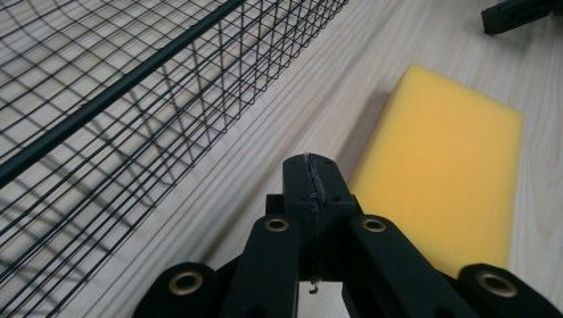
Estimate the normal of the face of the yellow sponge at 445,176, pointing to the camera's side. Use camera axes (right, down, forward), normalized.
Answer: [0.12, -0.48, -0.87]
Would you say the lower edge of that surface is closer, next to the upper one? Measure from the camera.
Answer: Yes.
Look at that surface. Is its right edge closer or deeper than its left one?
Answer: Deeper.
